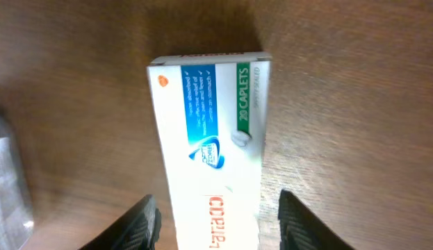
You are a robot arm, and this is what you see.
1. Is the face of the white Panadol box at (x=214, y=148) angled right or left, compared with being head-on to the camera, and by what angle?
1 degree right
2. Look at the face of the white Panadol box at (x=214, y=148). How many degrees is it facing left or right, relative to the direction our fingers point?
0 degrees
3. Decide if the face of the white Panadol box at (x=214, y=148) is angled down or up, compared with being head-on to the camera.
down
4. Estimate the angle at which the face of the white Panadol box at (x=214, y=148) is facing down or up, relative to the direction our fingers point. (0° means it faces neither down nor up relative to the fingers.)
1 degree down
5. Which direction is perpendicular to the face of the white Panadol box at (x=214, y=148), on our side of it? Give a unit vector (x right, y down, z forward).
(0.03, 0.44, -0.90)
